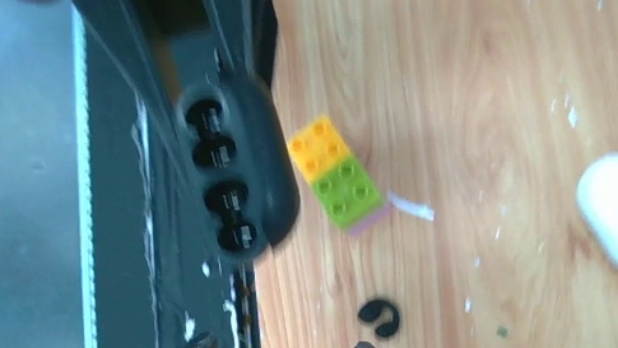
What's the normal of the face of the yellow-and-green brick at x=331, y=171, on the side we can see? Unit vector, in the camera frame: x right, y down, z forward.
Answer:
x=-0.29, y=-0.29, z=-0.91
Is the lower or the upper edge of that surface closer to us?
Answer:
lower
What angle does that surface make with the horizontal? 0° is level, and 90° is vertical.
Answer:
2°
